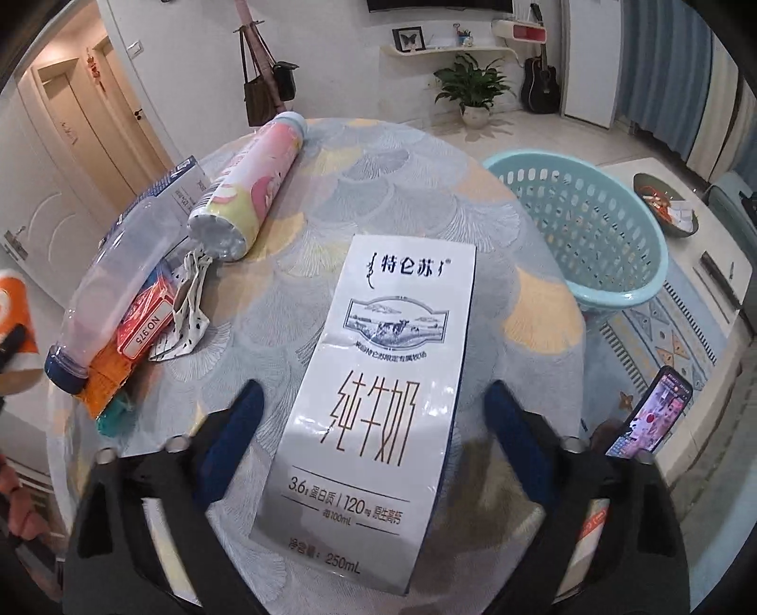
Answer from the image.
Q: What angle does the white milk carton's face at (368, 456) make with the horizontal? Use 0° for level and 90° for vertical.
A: 5°
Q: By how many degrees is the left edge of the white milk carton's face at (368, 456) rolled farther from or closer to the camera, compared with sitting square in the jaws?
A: Farther by 7°
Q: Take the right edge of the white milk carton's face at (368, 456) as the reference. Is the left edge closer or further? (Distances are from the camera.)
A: Further
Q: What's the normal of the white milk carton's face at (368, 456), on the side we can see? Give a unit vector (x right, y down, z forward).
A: (-0.11, -0.53, -0.84)
